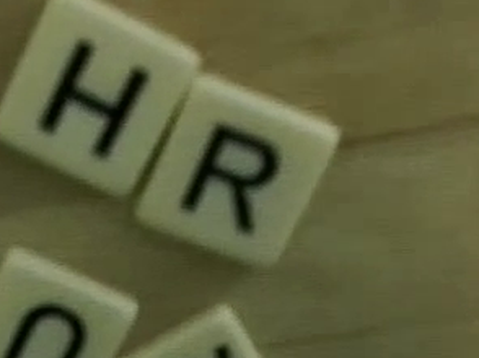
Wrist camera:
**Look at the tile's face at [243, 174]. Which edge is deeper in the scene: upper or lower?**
The lower edge

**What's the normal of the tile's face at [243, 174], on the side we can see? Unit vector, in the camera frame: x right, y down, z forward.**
[0.08, 0.28, -0.96]

